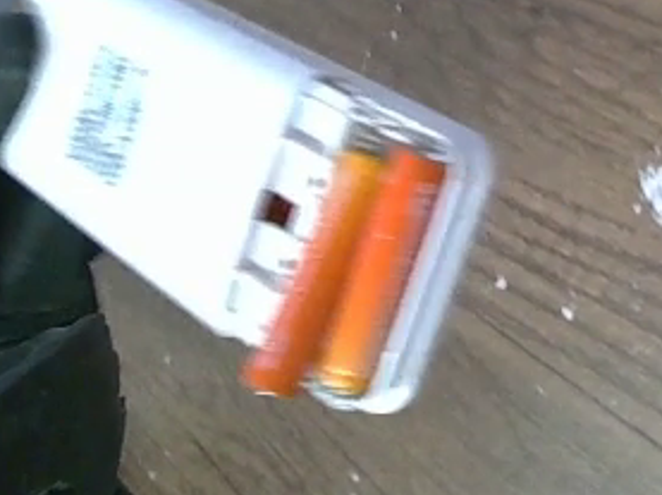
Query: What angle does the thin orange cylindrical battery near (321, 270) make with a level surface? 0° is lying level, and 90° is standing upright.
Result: 7°
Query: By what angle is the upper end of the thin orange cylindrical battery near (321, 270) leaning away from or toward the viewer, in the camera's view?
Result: toward the viewer by 12°
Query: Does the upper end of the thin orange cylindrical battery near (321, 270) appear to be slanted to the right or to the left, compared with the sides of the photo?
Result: to the right
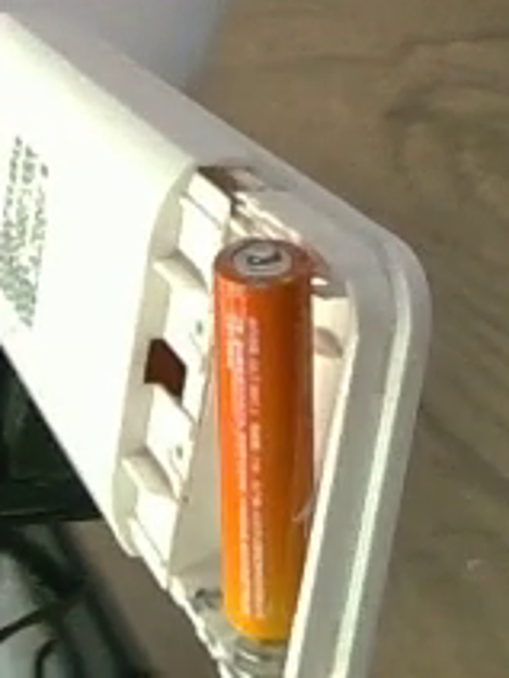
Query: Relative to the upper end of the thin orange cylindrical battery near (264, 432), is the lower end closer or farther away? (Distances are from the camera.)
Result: farther away
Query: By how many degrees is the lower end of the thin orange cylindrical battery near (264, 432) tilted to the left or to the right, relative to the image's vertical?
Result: to the right by 1°
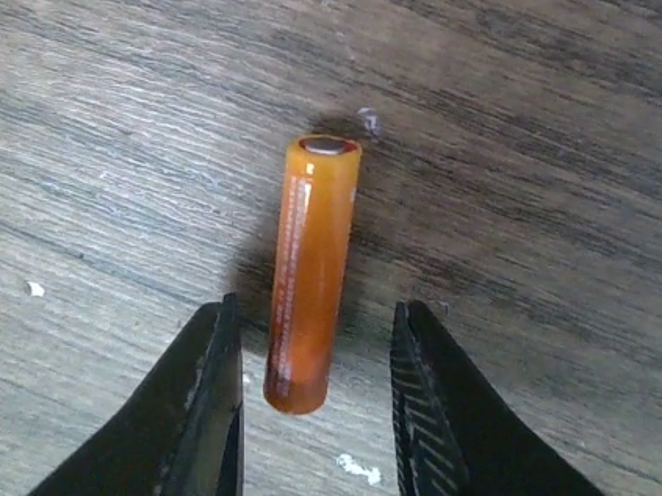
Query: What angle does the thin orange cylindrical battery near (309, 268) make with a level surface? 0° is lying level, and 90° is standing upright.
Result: 1°
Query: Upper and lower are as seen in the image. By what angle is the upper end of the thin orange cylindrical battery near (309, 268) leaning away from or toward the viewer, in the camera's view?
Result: toward the viewer by 33°
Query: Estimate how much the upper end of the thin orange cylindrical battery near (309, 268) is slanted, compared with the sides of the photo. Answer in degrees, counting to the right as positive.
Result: 7
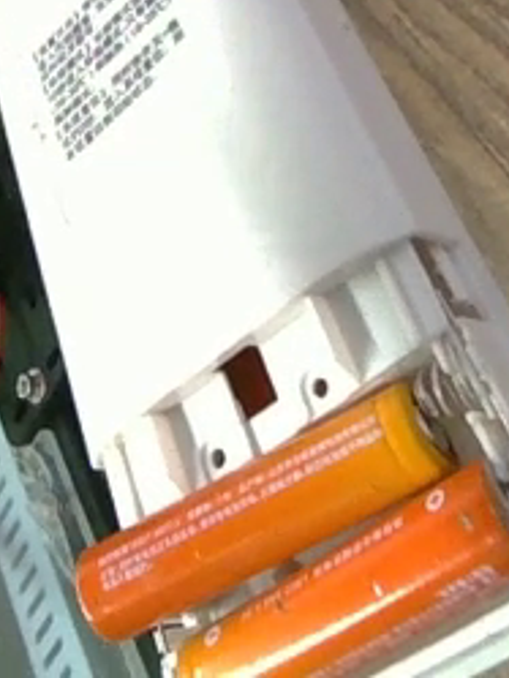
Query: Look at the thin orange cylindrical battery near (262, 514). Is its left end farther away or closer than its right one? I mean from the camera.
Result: farther away
